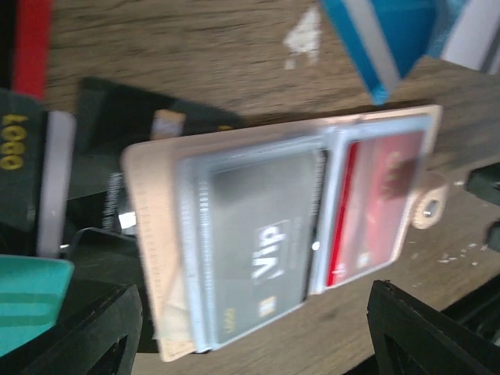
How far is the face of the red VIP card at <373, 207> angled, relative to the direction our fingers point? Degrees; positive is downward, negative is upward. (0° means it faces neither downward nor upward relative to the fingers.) 3
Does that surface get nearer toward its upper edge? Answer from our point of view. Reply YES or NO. YES
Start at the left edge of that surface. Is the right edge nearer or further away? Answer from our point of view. further away
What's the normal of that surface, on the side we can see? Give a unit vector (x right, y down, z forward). x=0.47, y=0.40, z=-0.79
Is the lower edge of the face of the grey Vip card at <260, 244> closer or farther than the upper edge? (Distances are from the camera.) farther
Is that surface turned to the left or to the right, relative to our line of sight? right
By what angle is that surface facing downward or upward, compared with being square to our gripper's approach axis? 4° down
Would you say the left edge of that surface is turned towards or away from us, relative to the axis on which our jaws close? towards
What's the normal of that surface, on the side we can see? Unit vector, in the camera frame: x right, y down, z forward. x=0.50, y=0.40, z=-0.77
